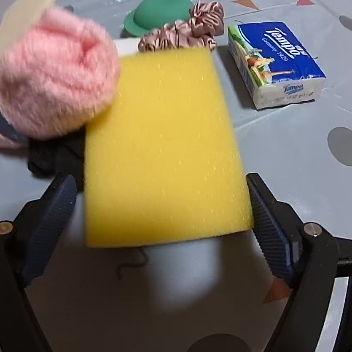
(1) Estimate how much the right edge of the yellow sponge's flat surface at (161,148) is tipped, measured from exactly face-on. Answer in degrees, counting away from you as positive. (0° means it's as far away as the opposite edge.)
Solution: -4
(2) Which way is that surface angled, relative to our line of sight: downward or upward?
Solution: up
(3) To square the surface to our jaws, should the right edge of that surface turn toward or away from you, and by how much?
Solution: turn it away from me by 4 degrees
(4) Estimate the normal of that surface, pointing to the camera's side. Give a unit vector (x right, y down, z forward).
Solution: (-0.01, -0.38, -0.93)
